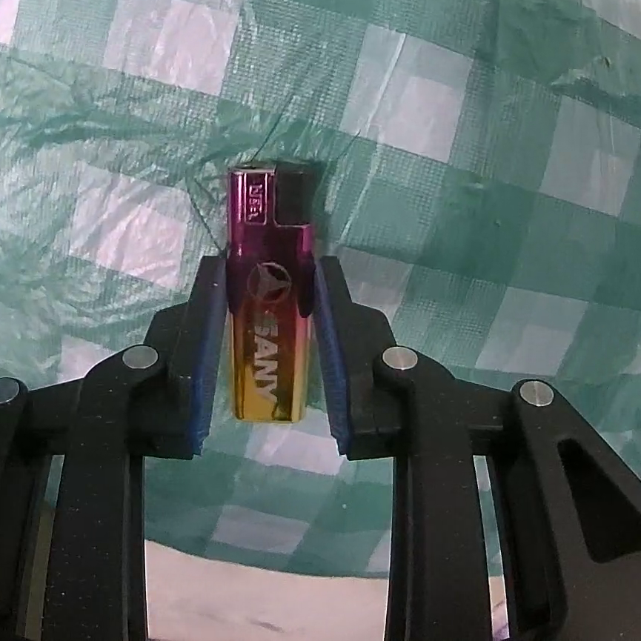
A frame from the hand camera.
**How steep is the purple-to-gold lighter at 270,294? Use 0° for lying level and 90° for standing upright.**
6°

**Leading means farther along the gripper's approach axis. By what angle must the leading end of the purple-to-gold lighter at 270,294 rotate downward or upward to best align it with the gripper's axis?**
turn it 75° downward

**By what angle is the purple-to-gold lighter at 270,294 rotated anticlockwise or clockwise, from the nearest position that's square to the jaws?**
2° anticlockwise

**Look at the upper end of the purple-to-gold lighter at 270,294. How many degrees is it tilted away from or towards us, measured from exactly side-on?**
19° towards us

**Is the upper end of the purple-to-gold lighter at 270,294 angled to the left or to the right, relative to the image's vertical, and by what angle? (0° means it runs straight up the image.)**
1° to the left

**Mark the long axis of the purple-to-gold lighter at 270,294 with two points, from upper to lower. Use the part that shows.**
267,164 and 274,422

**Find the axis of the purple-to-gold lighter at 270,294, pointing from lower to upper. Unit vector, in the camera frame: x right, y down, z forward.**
(0.00, -0.93, -0.36)

